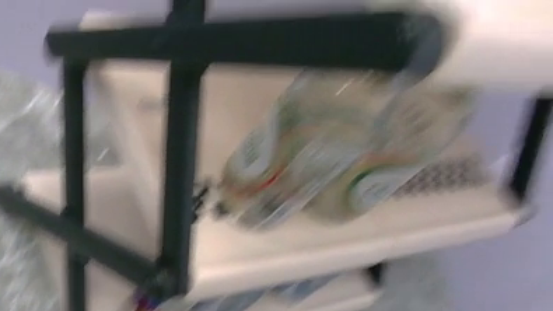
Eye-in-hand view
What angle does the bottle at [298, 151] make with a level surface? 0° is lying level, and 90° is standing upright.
83°.

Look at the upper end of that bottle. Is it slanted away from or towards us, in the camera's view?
Towards.

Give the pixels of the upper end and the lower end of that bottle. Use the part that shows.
[378, 66] and [229, 225]

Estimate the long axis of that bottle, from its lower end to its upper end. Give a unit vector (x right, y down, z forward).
x=0.60, y=-0.66, z=-0.45

